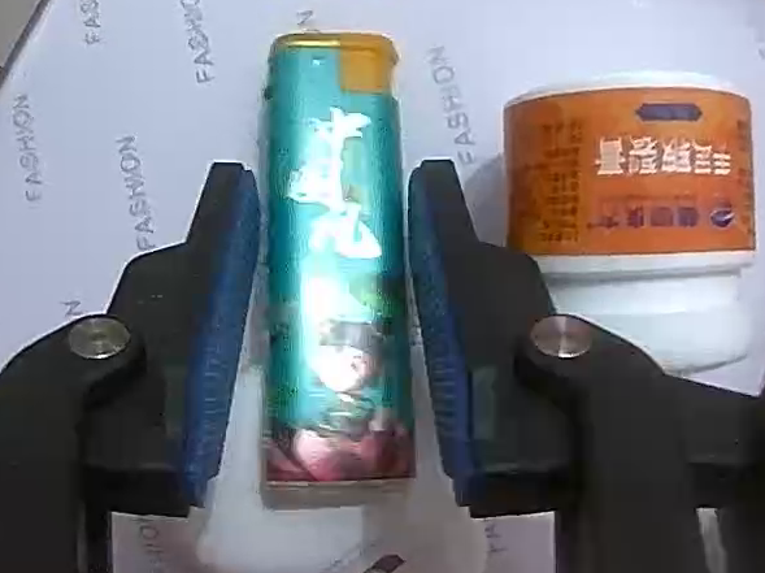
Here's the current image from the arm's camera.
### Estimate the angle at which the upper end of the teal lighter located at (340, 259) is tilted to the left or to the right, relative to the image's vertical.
Left by 1°

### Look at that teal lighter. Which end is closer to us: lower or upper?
Lower

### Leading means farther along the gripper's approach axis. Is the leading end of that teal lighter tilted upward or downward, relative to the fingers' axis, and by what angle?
Up by 44°

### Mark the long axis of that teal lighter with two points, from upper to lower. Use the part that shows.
(338, 33) and (343, 483)

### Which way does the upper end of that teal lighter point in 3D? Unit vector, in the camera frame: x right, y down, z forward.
x=-0.03, y=-0.99, z=0.15

